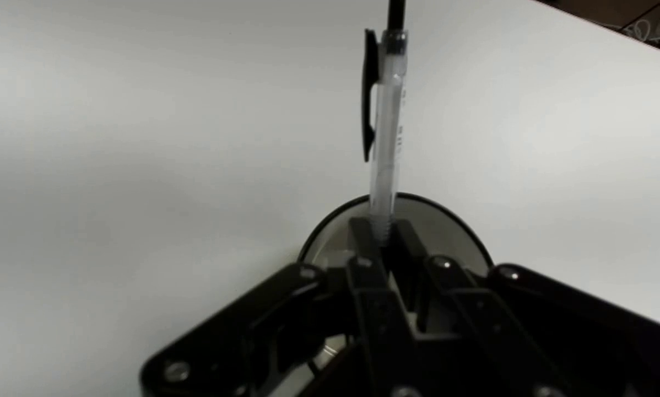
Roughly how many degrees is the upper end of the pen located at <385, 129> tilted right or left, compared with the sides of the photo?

right by 2°

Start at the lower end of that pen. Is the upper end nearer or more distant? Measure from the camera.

nearer

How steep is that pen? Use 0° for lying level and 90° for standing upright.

34°

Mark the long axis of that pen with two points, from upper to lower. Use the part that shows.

<390, 0> and <380, 246>

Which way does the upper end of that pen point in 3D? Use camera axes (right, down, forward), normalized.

x=-0.01, y=-0.93, z=-0.36

